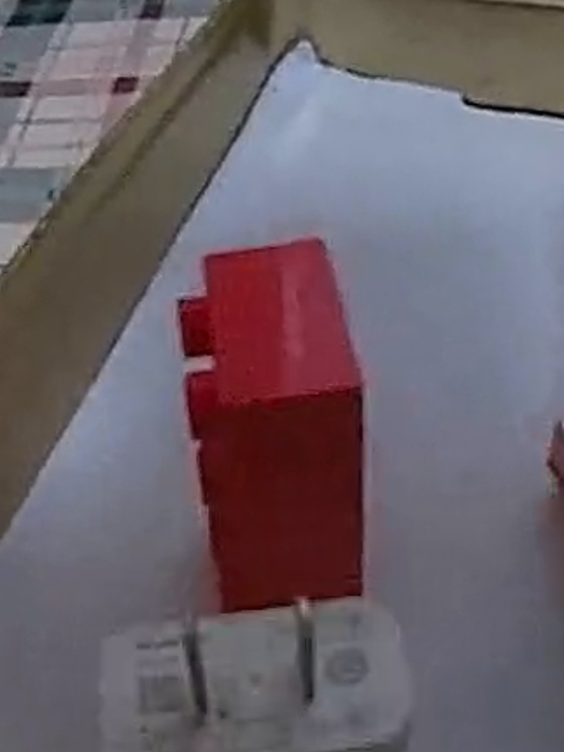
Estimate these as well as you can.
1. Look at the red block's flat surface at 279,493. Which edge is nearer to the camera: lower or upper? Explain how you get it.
Normal (right, down, forward): [0.15, 0.72, -0.68]
Result: The upper edge
